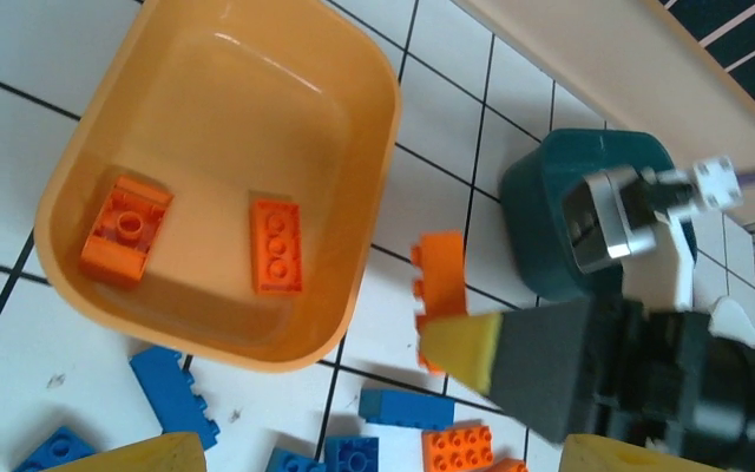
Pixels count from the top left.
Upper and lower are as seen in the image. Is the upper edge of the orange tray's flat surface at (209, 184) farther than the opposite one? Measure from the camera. yes
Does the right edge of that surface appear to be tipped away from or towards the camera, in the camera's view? away from the camera
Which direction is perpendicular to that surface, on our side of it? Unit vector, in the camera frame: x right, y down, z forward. [0.52, -0.27, -0.81]
